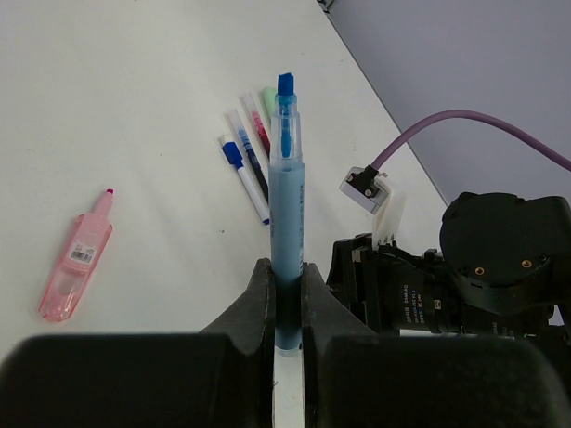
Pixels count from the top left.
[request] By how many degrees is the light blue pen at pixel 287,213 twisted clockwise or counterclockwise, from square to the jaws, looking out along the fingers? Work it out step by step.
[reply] Ends: upper 285,73; lower 289,349
Axis, lower to upper (right, down, forward): x=-0.02, y=-0.92, z=-0.40
Fingers: x=0.03, y=-0.74, z=0.67
Result: Counterclockwise by 1 degree
